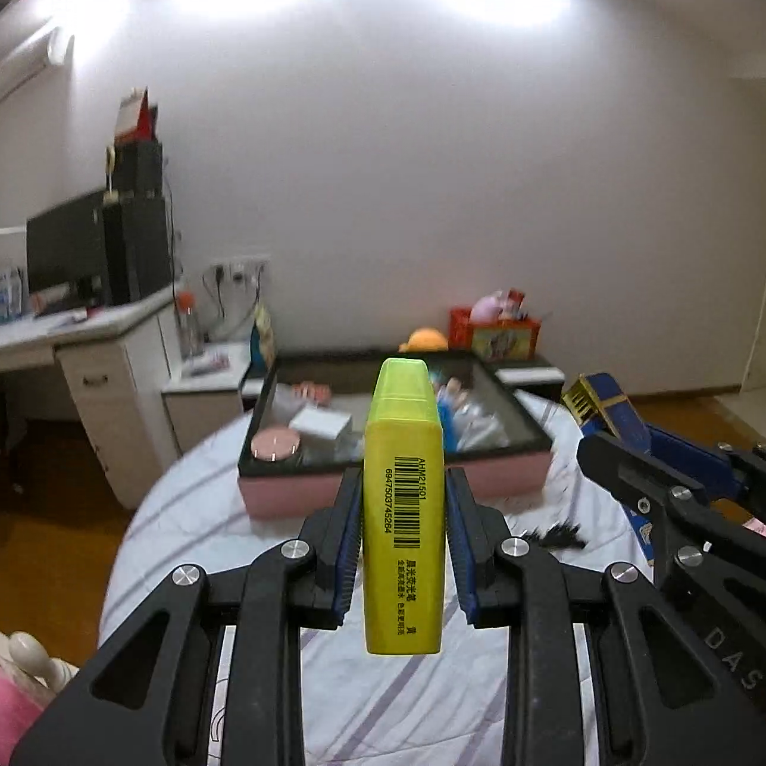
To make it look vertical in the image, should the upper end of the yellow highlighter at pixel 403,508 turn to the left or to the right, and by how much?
Turn it right by 1°.
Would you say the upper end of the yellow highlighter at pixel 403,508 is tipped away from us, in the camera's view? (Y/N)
Y
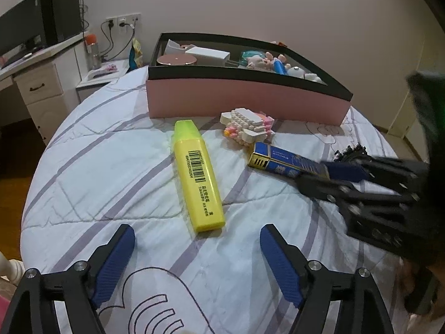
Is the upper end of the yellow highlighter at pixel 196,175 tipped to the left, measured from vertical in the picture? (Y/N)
Y
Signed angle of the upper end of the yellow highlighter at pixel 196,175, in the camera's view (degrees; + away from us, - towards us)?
37
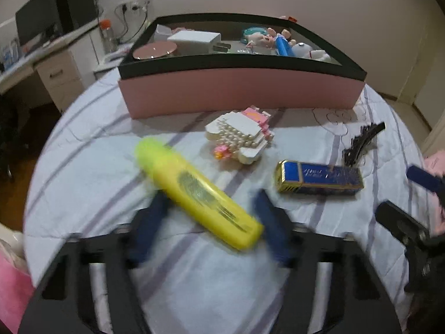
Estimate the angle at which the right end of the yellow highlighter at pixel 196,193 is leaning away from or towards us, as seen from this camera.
Towards by 16°.
